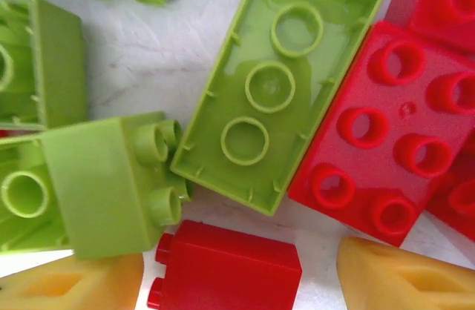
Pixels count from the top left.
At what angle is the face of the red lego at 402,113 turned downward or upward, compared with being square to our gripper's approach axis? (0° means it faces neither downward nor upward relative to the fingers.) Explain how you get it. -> Normal (right, down, forward): x=-0.11, y=0.18, z=-0.98
Fingers: x=-0.01, y=-0.48, z=0.88
Result: 18° upward.
